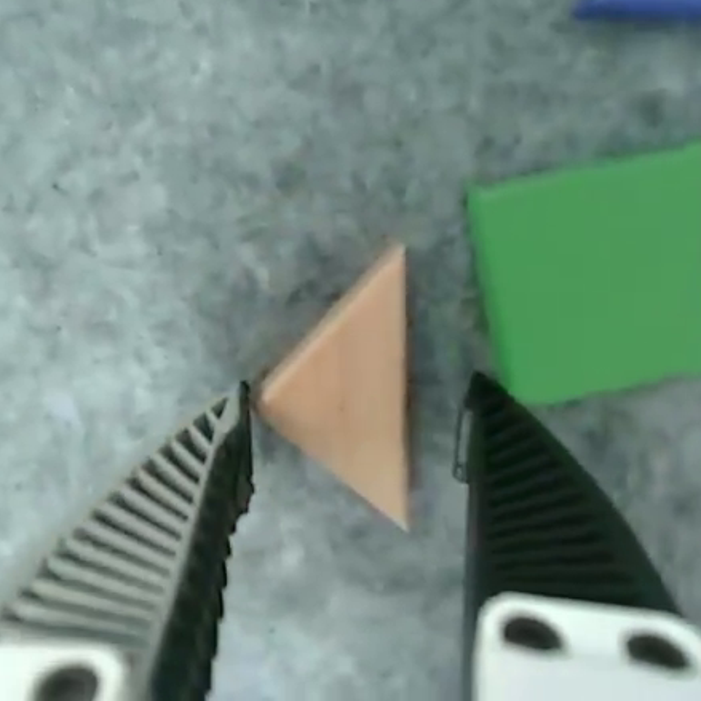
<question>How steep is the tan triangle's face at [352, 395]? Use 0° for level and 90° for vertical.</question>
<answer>2°</answer>
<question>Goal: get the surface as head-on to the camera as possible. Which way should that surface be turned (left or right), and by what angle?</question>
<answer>Turn it left by 5°</answer>
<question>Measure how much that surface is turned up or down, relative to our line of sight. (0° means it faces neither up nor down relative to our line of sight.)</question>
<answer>Down by 22°</answer>
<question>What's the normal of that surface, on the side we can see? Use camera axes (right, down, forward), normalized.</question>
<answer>(0.08, 0.31, -0.95)</answer>
